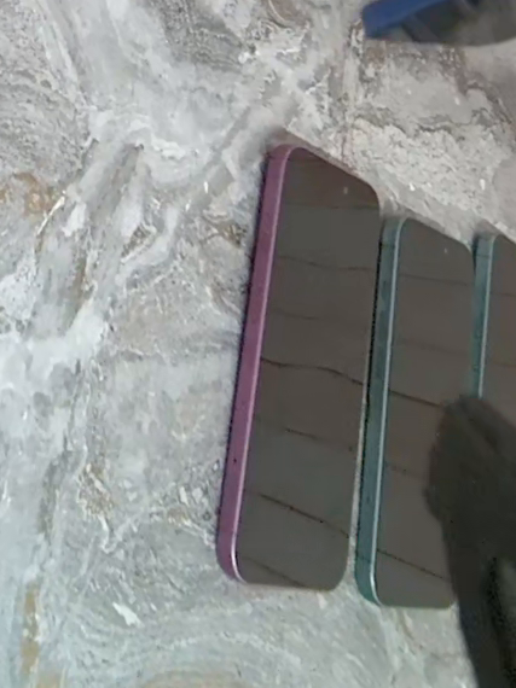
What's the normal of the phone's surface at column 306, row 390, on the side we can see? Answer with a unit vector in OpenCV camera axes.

(0.79, 0.14, -0.60)

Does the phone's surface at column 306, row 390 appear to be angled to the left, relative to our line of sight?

No

